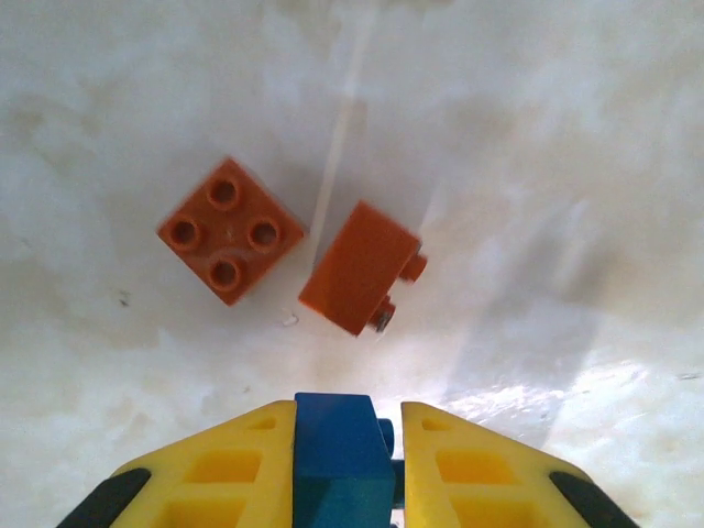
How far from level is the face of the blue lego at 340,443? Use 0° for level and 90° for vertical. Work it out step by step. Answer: Normal (right, down, forward): (0.13, -0.95, -0.29)
Up: (0.00, 0.09, -1.00)
Result: 78°
